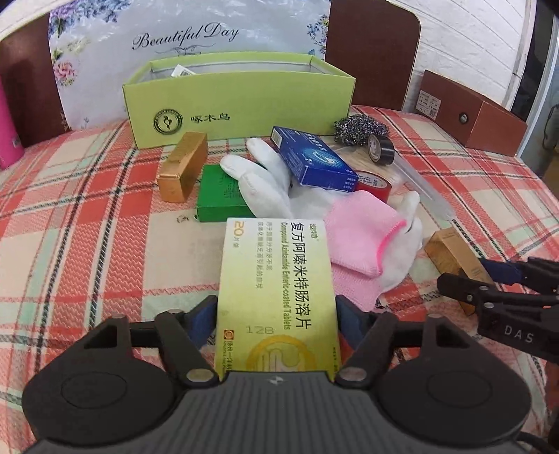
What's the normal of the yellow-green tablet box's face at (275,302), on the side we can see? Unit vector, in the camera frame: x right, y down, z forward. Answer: (0.04, -0.57, -0.82)
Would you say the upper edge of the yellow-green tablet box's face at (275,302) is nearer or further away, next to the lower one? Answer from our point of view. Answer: further away
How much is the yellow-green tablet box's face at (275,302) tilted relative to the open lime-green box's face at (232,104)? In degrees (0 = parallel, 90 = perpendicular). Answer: 84 degrees
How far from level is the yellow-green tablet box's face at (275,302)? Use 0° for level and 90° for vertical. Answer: 8 degrees
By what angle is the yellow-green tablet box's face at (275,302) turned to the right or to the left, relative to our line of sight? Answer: to the right by 1 degree
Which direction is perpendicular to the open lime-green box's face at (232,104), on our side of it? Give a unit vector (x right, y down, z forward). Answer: (0.23, 0.74, -0.63)
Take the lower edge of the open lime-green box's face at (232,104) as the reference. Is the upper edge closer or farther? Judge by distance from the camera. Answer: closer
